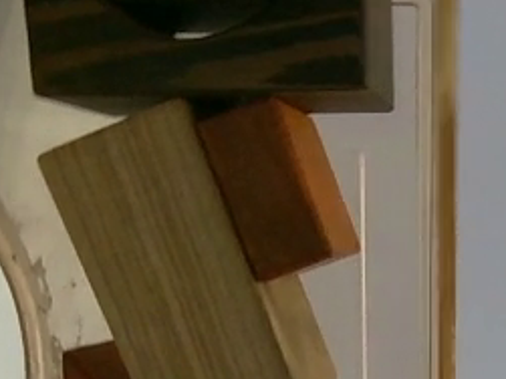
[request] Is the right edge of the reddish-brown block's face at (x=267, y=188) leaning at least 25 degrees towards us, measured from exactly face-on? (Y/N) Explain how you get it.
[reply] Normal (right, down, forward): (-0.30, 0.07, -0.95)
Result: N
